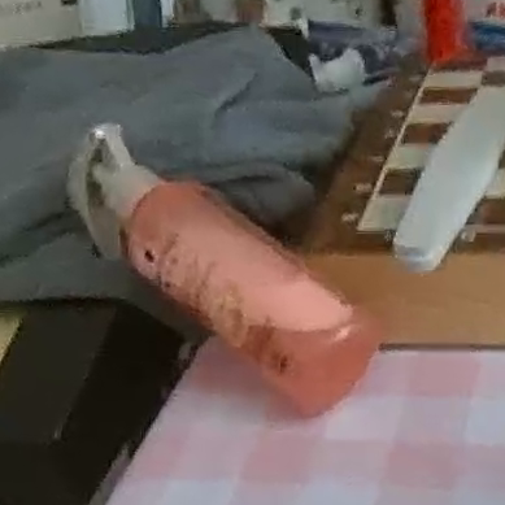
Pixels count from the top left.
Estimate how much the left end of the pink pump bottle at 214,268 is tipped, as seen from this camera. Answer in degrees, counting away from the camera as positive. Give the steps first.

Ends: left 71,156; right 359,380
Axis, right to left (right, down, forward): (-0.67, -0.50, 0.56)
Result: 37

